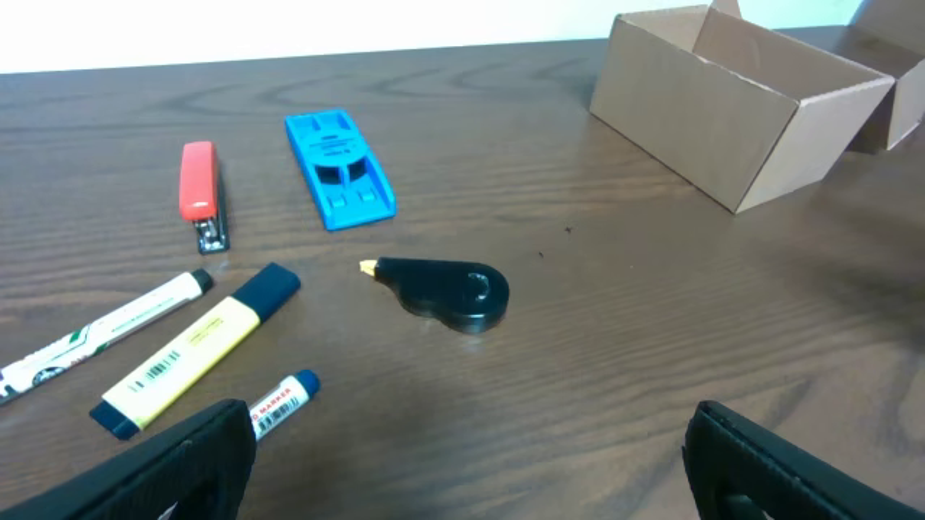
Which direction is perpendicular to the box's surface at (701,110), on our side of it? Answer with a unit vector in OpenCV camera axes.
[-0.88, 0.35, -0.32]
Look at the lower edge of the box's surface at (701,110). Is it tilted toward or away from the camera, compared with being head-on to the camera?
away
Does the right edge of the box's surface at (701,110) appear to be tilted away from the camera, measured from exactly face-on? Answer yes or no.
no
